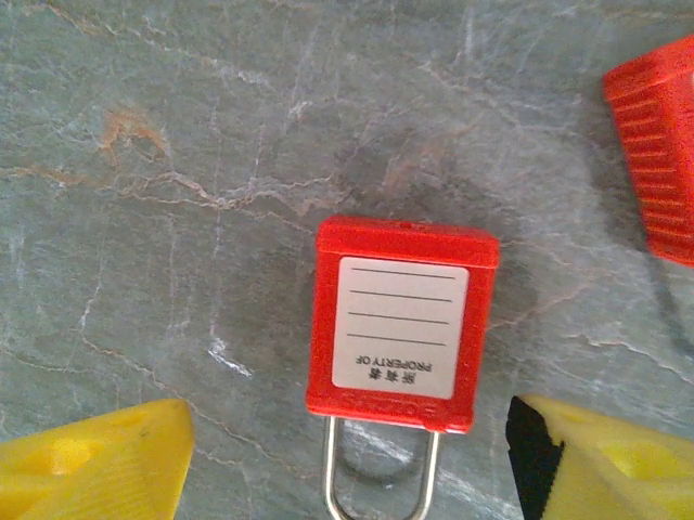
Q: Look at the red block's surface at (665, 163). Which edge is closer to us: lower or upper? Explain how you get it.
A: Normal (right, down, forward): x=-0.93, y=0.36, z=0.07
Result: Upper
